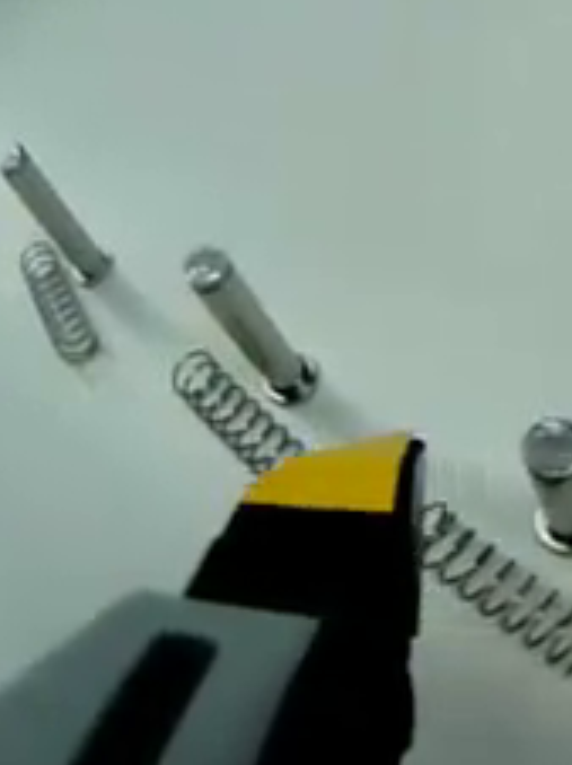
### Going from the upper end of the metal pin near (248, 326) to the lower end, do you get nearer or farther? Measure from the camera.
farther

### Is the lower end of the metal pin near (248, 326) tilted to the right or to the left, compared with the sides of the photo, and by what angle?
37 degrees to the right

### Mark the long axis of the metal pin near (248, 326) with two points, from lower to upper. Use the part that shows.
(305, 398) and (195, 251)

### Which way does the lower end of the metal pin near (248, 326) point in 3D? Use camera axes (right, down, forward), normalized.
x=0.36, y=0.45, z=0.82

